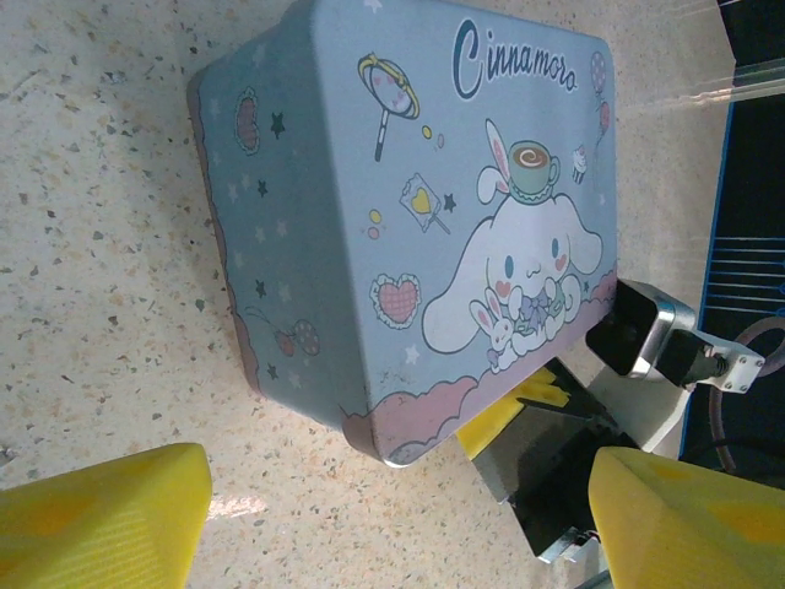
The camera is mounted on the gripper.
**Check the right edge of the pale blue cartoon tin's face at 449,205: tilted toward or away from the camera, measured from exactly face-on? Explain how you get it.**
Normal (right, down, forward): (0.69, 0.08, -0.72)
Result: Away from the camera.

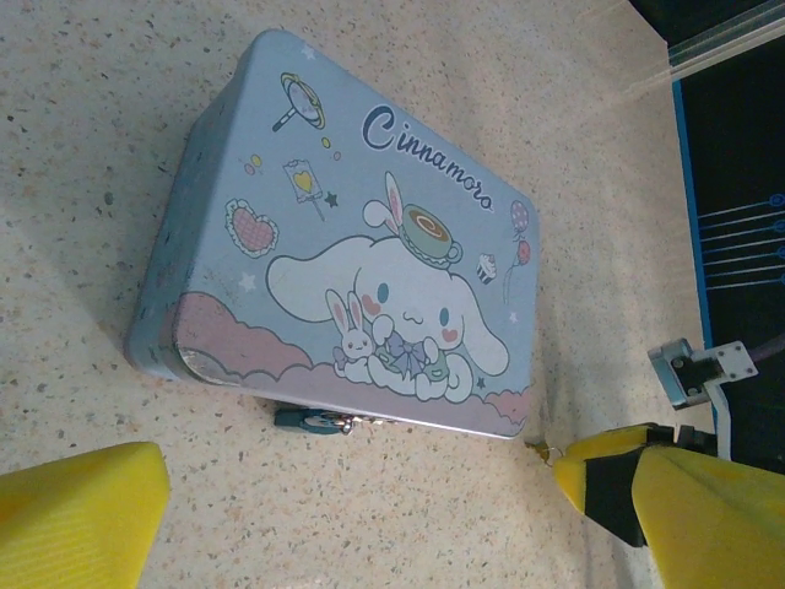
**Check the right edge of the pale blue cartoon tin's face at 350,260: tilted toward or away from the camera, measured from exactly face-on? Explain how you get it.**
Normal (right, down, forward): (0.65, -0.12, -0.75)
Result: Away from the camera.

